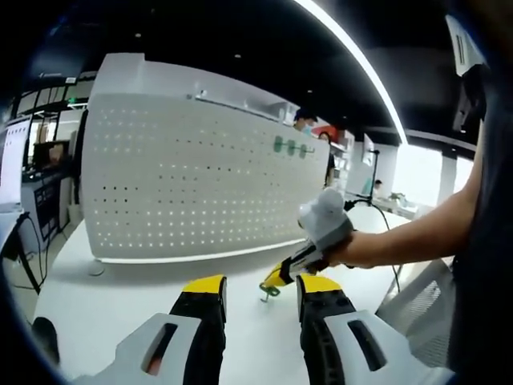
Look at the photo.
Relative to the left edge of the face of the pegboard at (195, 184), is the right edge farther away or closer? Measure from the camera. farther away
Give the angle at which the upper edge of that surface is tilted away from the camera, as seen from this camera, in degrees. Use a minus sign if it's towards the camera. -11
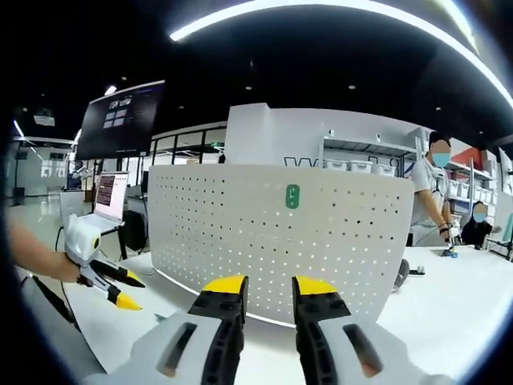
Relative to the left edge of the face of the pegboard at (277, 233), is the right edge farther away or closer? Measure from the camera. closer
